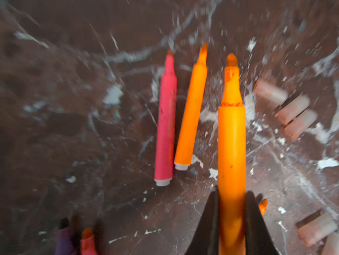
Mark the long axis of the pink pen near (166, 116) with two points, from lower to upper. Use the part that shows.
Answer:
(162, 186) and (171, 51)
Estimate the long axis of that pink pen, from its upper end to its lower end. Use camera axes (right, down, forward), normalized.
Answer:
x=-0.04, y=1.00, z=-0.06
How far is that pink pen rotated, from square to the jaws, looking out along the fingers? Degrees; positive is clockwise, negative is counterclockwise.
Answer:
0
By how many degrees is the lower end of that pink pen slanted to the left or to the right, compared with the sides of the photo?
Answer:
Left by 4°.
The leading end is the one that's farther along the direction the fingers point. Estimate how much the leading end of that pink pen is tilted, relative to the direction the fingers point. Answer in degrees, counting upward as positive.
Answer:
53
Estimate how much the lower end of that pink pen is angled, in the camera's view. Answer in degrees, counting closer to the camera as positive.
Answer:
7
